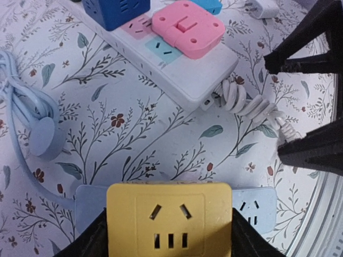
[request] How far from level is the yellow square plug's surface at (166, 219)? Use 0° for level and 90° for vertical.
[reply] 2 deg.
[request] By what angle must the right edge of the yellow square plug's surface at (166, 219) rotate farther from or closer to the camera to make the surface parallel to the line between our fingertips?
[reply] Turn it 3 deg closer to the camera.
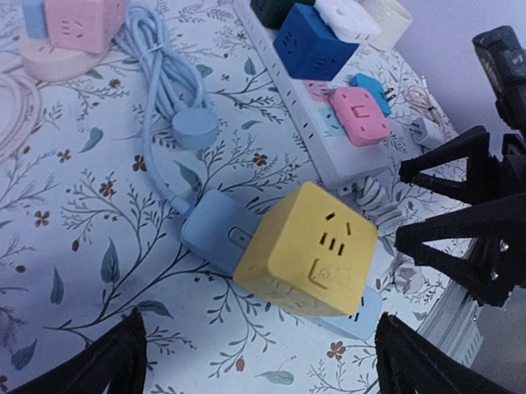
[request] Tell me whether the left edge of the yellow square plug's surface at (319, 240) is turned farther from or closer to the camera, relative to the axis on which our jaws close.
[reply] Closer to the camera.
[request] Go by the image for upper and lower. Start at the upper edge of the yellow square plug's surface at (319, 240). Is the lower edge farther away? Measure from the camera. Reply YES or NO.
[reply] NO
